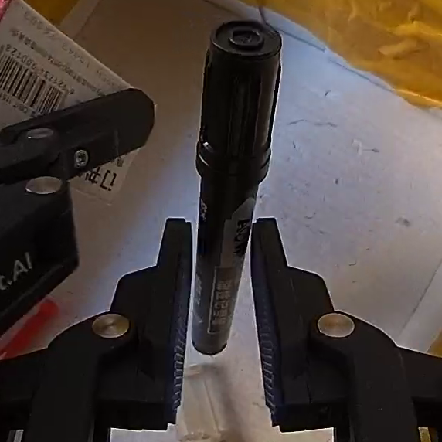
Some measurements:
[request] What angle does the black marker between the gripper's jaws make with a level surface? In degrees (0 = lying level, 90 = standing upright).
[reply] 53°
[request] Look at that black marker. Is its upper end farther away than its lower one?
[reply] no
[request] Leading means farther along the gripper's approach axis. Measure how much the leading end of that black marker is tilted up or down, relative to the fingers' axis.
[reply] 68° down
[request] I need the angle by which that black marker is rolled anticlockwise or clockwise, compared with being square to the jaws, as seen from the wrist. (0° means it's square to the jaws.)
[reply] 3° clockwise
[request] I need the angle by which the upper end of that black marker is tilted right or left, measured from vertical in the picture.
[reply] 7° right
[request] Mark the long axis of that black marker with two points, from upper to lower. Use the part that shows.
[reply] x=248, y=19 and x=209, y=355
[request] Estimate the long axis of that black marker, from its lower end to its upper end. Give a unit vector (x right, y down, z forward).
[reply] x=0.07, y=-0.64, z=-0.76
